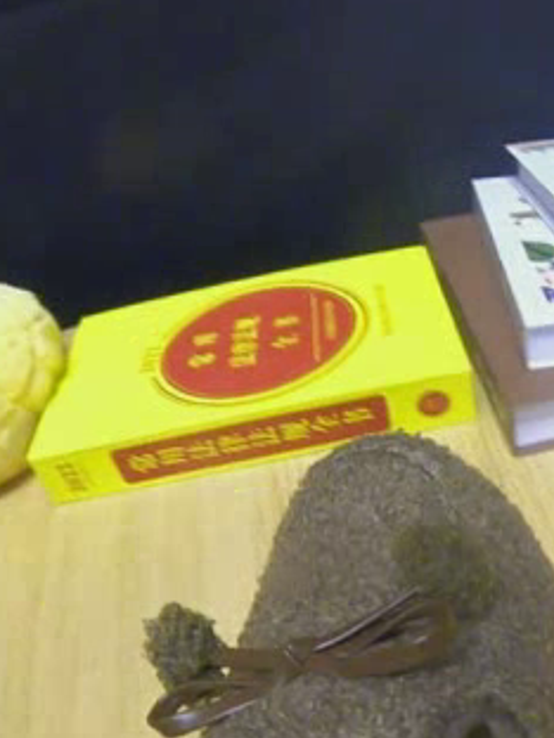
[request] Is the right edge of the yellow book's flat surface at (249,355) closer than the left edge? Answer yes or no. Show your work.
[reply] Normal (right, down, forward): x=-0.23, y=-0.79, z=-0.57
Result: yes
